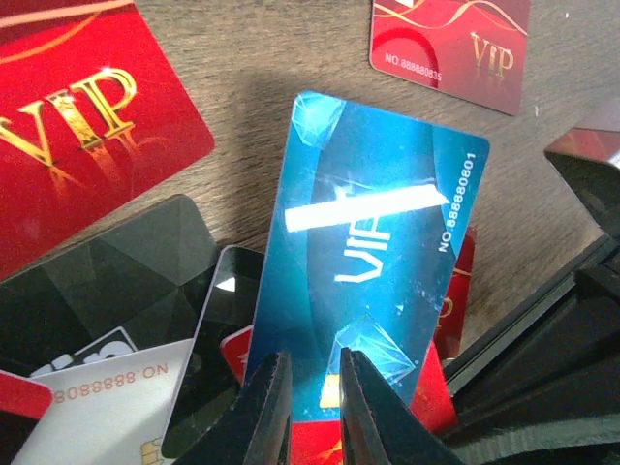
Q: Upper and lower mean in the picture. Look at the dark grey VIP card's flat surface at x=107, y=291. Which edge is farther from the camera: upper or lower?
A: lower
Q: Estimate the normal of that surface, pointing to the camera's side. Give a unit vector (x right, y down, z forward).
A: (0.54, 0.08, -0.84)
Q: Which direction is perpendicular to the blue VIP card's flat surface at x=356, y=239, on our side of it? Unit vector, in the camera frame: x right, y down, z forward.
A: (0.23, 0.27, -0.93)
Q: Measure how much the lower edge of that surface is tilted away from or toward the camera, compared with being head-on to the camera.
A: away by 18 degrees
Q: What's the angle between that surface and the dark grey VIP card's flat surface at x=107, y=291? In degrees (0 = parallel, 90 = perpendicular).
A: 21 degrees
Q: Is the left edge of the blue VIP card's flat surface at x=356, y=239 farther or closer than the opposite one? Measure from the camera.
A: closer
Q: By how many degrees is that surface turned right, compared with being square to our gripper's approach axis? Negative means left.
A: 14
